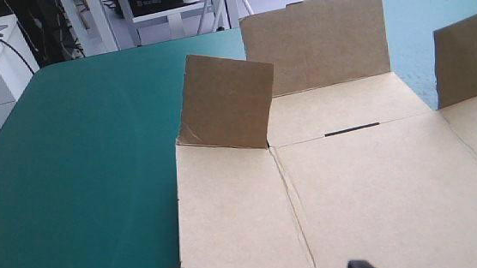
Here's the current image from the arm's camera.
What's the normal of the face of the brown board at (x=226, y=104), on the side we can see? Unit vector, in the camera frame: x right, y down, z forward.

(0.10, 0.34, -0.93)

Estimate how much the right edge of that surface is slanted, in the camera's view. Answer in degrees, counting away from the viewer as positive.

5

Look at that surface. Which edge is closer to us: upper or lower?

The upper edge.

